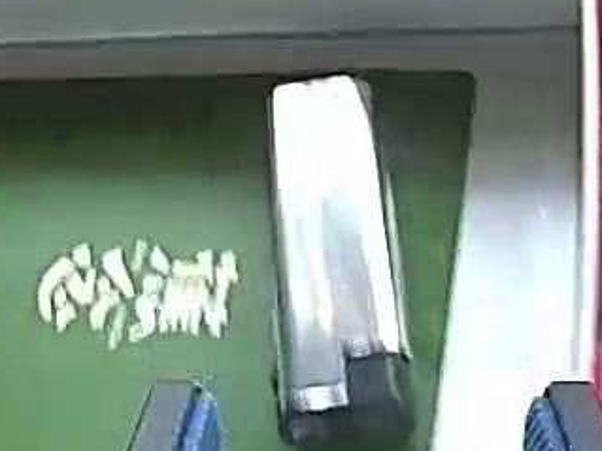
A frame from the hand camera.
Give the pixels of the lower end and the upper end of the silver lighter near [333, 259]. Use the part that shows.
[348, 441] and [320, 77]

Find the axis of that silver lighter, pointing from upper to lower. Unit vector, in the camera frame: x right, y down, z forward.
(0.04, 0.77, -0.64)

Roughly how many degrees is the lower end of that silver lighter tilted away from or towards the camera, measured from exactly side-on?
Towards by 39°.

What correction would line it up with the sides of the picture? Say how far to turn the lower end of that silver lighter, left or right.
Turn it left by 4°.

